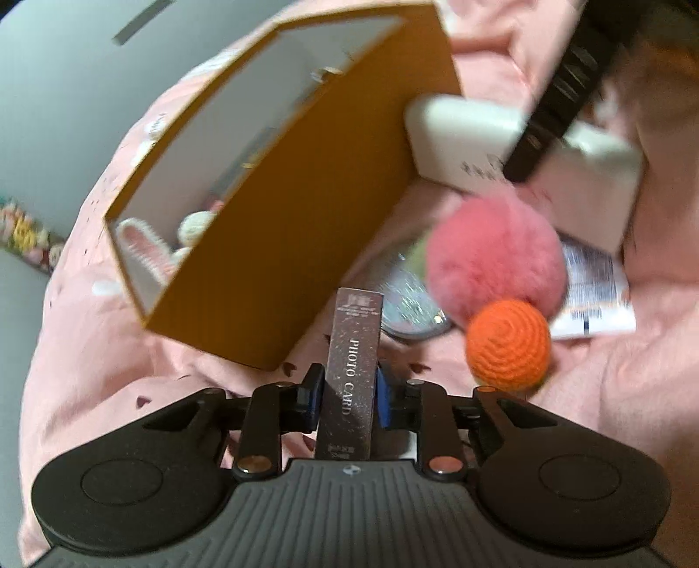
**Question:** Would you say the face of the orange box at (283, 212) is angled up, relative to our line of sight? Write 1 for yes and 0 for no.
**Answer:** 0

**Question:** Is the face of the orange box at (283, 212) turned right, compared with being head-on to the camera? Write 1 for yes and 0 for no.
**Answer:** 1

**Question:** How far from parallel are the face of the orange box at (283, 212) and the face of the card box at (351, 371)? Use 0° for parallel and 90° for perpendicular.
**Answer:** 74 degrees

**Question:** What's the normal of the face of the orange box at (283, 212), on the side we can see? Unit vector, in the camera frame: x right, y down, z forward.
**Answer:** x=0.69, y=0.43, z=-0.59

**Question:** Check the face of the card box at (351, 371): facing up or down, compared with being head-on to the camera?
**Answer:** up

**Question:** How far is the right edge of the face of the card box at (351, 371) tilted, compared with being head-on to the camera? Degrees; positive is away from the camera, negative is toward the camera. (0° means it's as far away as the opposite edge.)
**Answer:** 0

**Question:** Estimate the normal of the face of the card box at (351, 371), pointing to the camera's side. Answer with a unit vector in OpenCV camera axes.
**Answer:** x=0.00, y=-0.53, z=-0.85

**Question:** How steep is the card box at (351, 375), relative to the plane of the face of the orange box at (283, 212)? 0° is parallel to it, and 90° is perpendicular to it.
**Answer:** 38 degrees

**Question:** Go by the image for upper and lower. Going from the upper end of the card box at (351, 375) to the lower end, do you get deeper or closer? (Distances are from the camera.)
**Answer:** closer

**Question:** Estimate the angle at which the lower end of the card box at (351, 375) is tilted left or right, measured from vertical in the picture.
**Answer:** left by 5 degrees

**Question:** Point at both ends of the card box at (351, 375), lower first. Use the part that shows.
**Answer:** (343, 462) and (358, 289)

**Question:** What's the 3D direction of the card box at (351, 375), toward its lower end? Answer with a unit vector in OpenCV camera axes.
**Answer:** x=-0.08, y=0.84, z=-0.53

